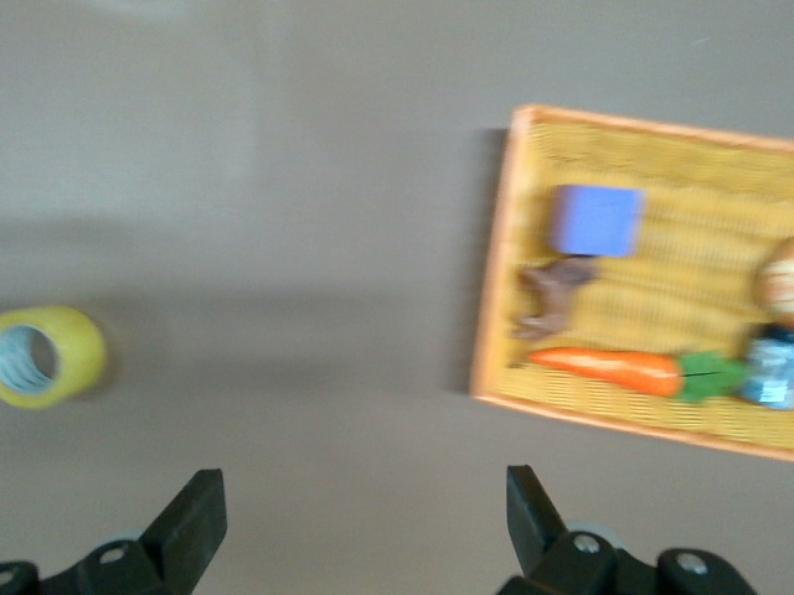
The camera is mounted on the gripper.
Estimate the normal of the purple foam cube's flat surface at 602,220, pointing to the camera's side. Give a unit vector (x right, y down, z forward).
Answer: [-0.07, 0.15, -0.99]
